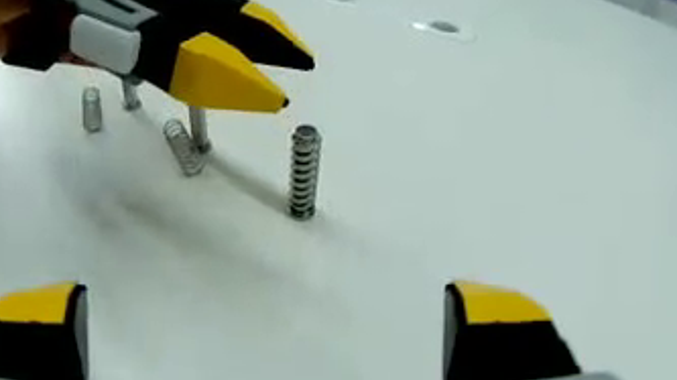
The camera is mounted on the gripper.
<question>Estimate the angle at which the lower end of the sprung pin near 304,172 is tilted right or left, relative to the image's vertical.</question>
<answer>4° left</answer>
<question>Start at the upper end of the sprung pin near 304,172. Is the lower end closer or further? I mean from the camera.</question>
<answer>further</answer>
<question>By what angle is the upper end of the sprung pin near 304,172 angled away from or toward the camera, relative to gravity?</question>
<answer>2° away from the camera</answer>
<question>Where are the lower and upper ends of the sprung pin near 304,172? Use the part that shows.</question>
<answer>301,220 and 307,124</answer>
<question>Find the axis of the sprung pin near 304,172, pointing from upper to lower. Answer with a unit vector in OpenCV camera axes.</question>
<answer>x=-0.09, y=0.76, z=0.64</answer>
